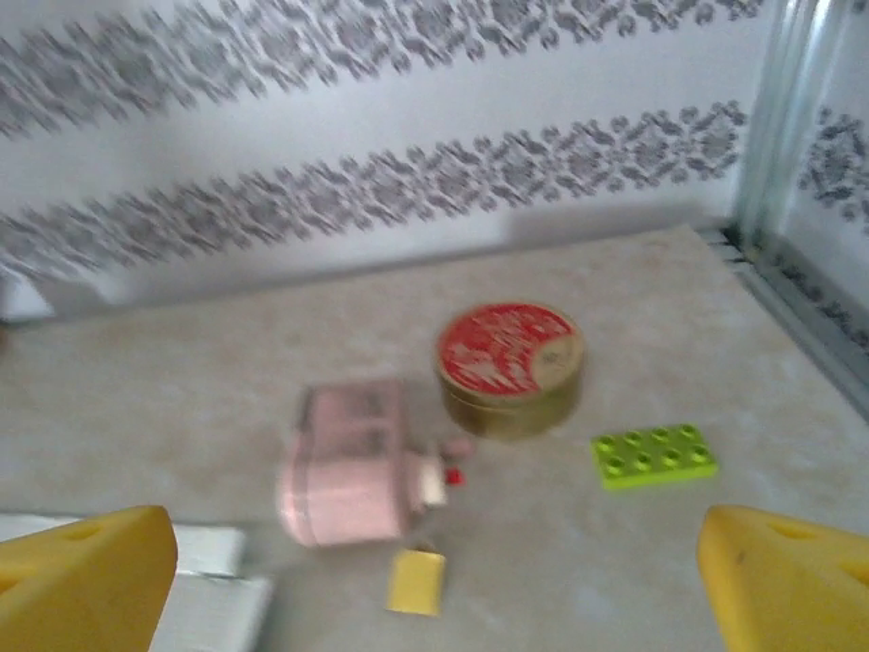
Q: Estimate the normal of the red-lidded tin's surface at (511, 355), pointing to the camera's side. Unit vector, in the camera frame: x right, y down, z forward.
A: x=-0.14, y=-0.75, z=-0.64
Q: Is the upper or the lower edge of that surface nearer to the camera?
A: Lower.
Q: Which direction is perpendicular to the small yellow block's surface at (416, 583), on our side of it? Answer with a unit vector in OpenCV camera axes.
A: x=-0.19, y=-0.51, z=-0.84
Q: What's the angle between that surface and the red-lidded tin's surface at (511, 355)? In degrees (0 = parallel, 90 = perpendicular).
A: 18 degrees.
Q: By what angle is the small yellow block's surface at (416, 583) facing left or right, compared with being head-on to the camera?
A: Left by 13 degrees.
